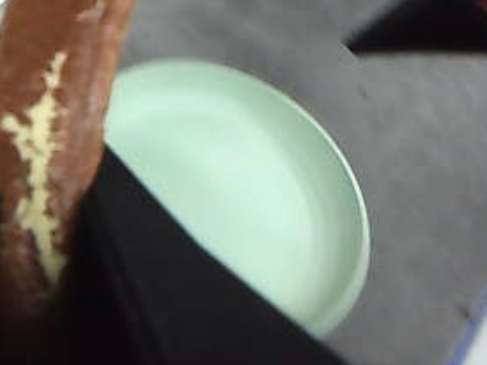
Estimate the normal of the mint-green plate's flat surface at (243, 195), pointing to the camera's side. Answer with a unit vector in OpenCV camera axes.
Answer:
x=0.24, y=-0.47, z=-0.85
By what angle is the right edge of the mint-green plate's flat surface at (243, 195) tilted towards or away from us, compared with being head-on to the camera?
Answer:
away from us by 16°
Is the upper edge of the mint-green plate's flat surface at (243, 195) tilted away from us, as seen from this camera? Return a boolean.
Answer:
true
